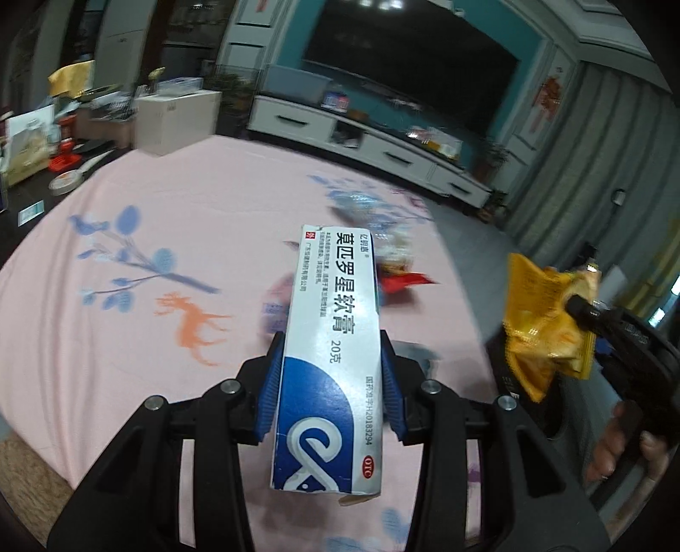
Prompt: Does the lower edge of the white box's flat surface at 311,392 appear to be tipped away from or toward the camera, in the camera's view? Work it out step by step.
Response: Normal (right, down, forward): (0.07, -0.60, -0.80)
Result: Toward the camera.

